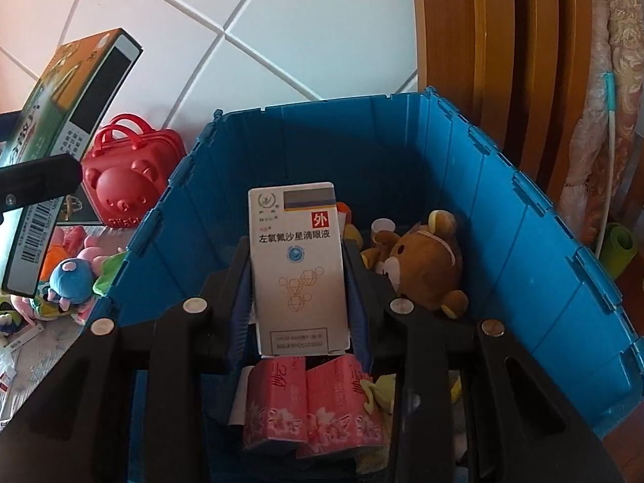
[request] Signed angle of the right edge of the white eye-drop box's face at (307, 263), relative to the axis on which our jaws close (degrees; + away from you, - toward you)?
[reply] -4
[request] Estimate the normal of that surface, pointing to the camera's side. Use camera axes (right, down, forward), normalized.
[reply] x=0.02, y=-0.10, z=-1.00
